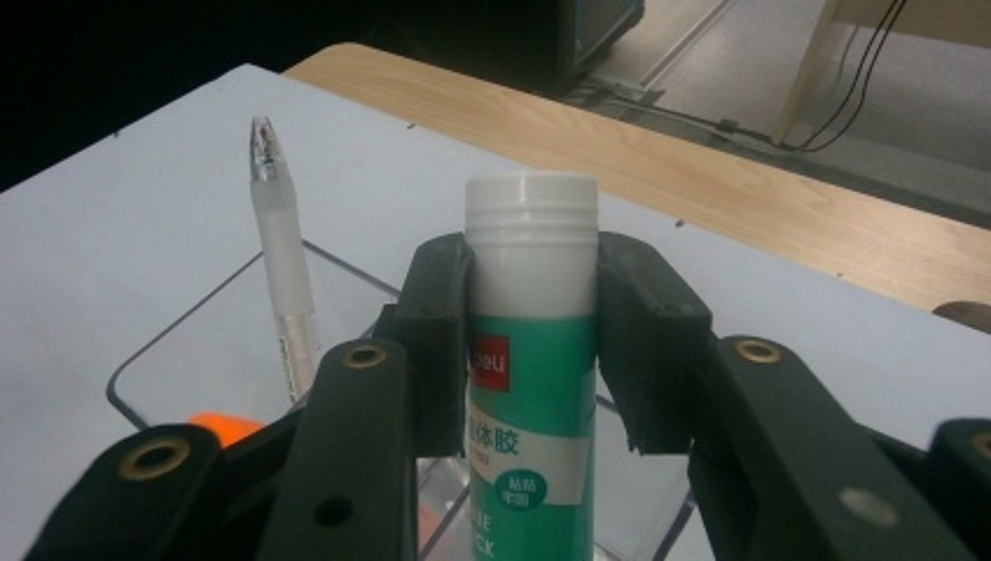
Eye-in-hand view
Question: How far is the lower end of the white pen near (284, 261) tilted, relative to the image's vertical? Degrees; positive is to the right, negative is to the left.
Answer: 10

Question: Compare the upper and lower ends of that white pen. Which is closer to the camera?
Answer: Upper

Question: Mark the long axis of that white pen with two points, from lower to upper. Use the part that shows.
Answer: (309, 398) and (259, 117)

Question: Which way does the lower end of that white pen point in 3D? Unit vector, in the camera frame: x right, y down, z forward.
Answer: (0.03, 0.94, 0.34)

